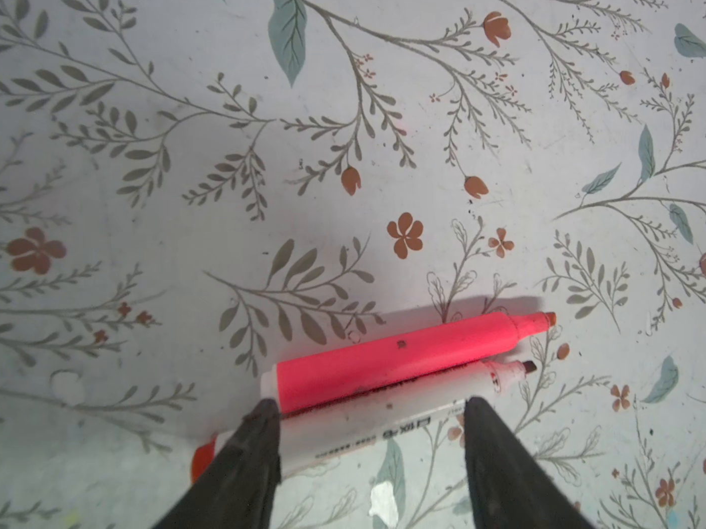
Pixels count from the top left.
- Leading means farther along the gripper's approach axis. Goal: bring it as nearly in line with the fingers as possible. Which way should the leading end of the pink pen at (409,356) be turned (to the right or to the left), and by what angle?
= Turn it left by 74 degrees
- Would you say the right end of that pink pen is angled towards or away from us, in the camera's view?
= Away
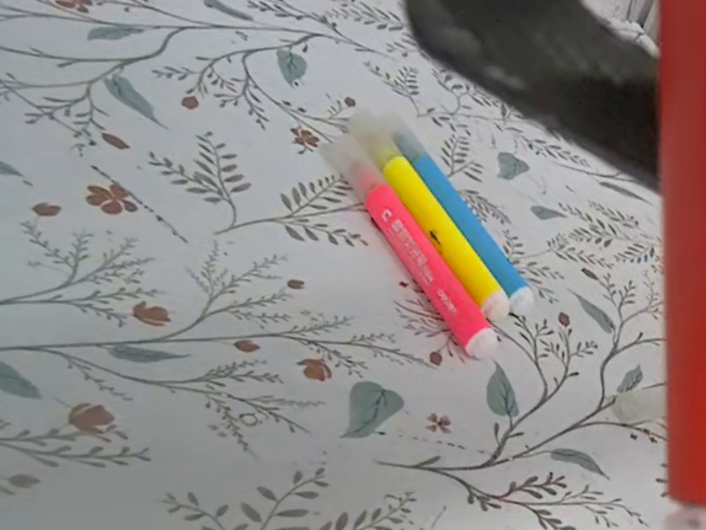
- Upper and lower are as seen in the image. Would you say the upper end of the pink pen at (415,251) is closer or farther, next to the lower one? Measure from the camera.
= Farther
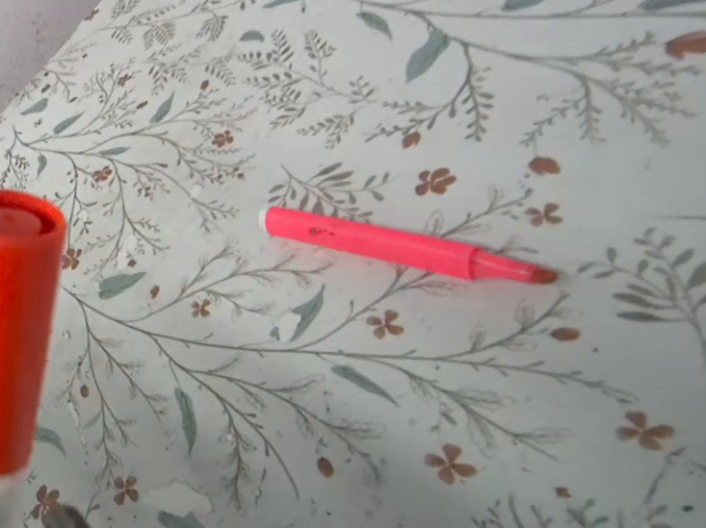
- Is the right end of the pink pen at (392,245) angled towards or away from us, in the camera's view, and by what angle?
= Towards by 25 degrees
